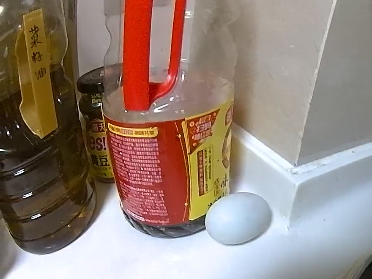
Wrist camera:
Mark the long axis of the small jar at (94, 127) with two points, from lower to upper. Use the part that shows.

(104, 185) and (90, 69)

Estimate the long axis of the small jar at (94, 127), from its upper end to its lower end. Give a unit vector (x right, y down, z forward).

[0.03, 0.90, 0.43]

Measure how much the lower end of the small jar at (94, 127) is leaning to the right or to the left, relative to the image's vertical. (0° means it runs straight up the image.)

7 degrees right

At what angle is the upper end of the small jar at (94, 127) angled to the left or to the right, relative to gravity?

3 degrees right

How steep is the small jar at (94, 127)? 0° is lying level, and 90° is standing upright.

85 degrees

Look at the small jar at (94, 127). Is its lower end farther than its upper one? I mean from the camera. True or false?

true

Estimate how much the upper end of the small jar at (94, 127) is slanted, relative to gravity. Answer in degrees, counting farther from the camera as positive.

4

